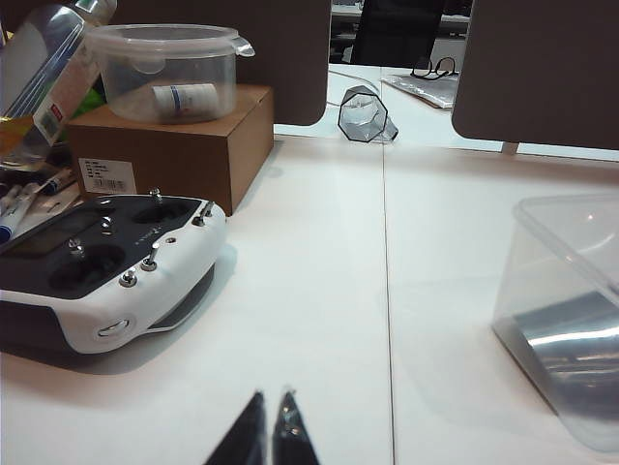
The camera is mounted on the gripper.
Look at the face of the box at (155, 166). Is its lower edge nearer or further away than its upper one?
further away

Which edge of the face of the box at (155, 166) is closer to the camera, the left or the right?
right

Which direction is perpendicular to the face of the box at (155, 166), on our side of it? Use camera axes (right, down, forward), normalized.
x=-0.13, y=0.49, z=-0.86

